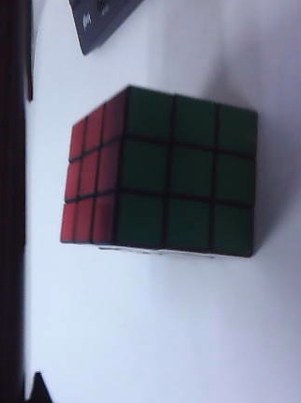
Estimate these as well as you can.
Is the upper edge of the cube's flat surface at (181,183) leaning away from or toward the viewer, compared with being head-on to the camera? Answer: Away.
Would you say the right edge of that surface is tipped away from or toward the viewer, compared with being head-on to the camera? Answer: Away.
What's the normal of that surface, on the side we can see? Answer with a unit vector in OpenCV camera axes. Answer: [0.51, -0.12, -0.85]
